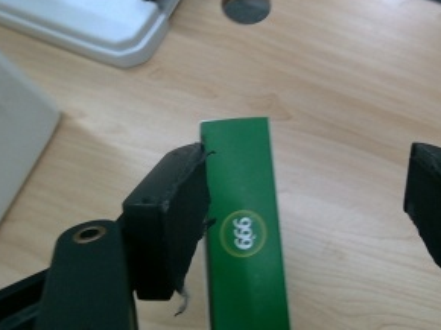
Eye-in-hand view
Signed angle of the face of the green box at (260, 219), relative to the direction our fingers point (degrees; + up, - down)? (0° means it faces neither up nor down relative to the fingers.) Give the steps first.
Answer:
Normal (right, down, forward): x=-0.14, y=-0.29, z=-0.95
Fingers: x=0.16, y=-0.36, z=0.92
Result: 38
